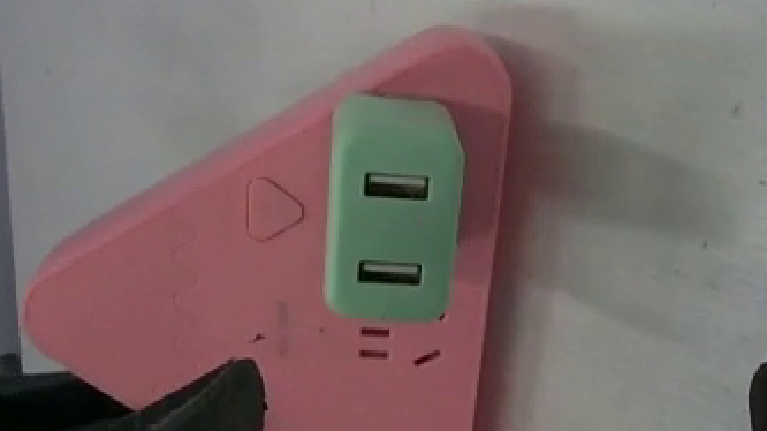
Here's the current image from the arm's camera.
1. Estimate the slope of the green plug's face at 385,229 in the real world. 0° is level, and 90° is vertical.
55°
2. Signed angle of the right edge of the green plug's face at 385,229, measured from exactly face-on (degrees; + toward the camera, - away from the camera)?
-2
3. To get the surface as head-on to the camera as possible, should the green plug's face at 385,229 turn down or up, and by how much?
turn it up by 17°
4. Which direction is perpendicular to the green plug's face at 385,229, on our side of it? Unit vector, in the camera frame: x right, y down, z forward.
x=0.03, y=0.27, z=-0.96
